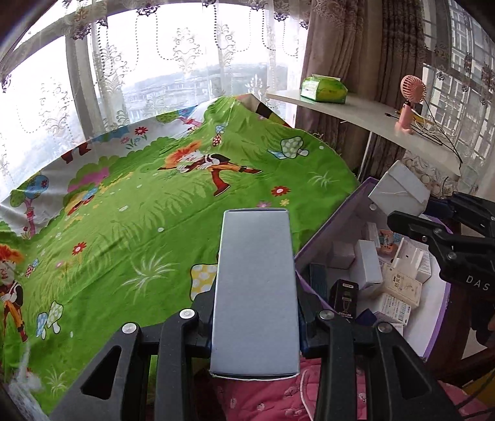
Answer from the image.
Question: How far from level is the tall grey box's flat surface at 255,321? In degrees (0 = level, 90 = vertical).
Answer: 7 deg

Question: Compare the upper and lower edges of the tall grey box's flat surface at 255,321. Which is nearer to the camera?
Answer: the lower edge

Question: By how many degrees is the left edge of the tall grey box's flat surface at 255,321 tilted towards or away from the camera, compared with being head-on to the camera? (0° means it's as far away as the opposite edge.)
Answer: away from the camera by 1 deg

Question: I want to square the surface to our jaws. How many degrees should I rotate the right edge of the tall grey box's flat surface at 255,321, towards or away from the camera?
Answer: turn it away from the camera by 2 deg

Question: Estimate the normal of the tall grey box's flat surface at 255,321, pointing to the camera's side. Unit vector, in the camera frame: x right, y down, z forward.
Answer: x=-0.05, y=-0.65, z=-0.76

